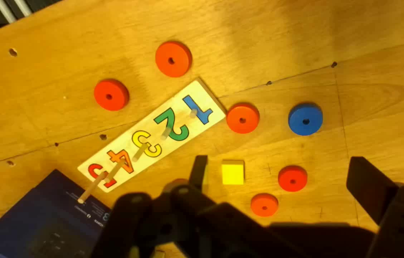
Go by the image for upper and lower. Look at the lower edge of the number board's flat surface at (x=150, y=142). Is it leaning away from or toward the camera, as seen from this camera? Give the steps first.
Normal (right, down, forward): x=-0.18, y=0.49, z=-0.85
Result: away
